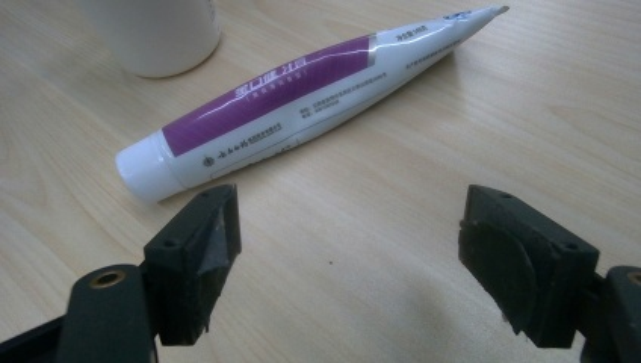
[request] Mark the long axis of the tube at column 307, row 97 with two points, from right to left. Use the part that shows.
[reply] column 506, row 5 and column 125, row 182
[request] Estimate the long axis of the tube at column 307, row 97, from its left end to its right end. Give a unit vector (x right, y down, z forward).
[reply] (0.88, -0.45, 0.15)
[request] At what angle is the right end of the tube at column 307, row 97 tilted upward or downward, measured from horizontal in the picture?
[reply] 25° up
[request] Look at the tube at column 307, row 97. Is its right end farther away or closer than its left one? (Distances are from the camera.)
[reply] farther away
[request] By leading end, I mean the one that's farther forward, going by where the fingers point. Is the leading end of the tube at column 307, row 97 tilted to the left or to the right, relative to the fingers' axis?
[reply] right
